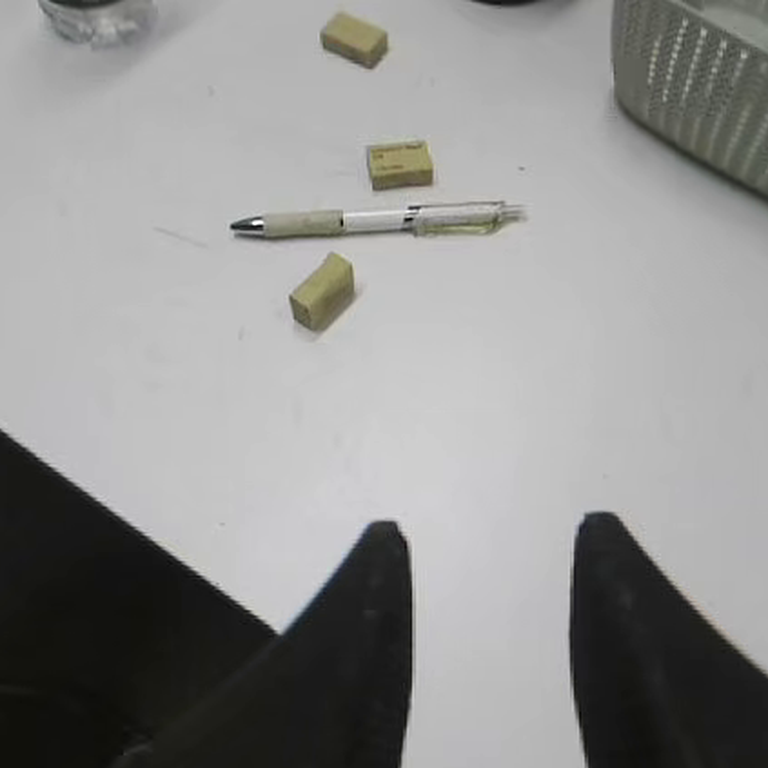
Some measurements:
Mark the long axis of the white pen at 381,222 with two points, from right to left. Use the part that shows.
523,215 and 231,228
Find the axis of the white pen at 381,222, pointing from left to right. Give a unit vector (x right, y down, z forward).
x=1.00, y=-0.08, z=0.04
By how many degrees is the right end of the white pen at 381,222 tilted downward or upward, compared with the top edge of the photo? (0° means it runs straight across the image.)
Up by 2 degrees.
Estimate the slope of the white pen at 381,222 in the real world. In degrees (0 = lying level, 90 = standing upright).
2 degrees.
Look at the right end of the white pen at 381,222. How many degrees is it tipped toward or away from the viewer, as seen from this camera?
Away by 3 degrees.
